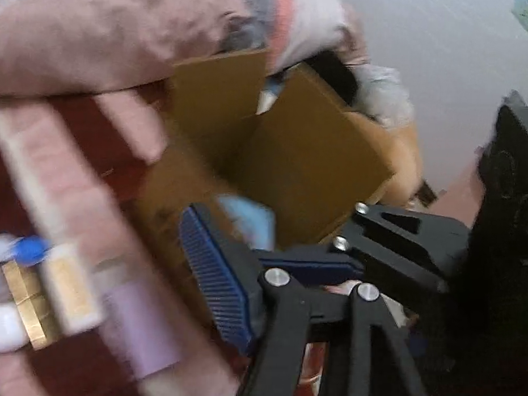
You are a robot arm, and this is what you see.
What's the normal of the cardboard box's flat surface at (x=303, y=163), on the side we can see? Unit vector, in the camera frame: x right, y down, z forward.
(-0.52, 0.31, -0.80)
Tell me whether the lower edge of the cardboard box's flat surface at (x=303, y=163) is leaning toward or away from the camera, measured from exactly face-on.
away
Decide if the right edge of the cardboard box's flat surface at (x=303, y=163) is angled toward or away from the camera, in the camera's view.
toward
